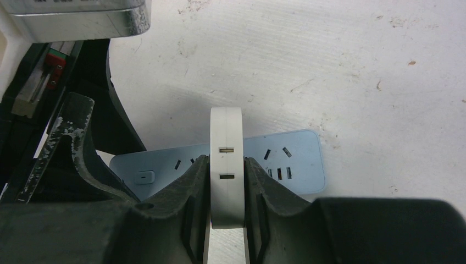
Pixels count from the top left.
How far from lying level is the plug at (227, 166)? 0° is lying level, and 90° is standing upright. 1 deg
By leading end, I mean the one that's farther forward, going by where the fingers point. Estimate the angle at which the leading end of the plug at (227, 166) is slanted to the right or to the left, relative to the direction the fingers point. 0 deg
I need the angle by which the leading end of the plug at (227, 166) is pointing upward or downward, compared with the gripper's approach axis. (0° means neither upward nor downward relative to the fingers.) up by 30 deg
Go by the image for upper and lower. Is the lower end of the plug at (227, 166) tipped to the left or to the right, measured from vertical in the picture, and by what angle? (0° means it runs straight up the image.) 0 deg
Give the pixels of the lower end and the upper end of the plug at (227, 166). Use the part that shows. (227, 228) and (228, 107)
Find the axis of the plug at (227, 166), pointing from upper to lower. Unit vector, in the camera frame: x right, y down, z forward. [-0.01, 0.99, -0.17]
